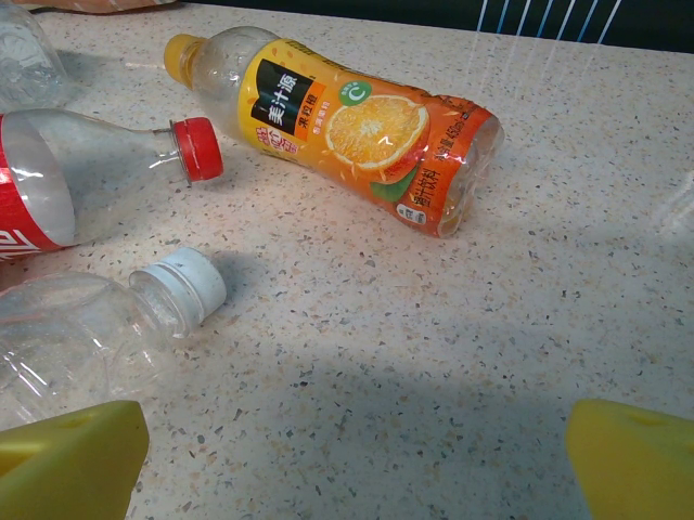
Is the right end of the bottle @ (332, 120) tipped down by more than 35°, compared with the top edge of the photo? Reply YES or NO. NO
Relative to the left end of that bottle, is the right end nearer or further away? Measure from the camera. Nearer.
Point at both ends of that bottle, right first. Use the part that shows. (478, 188) and (166, 45)
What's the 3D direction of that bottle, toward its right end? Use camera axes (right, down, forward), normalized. (0.79, 0.48, -0.37)
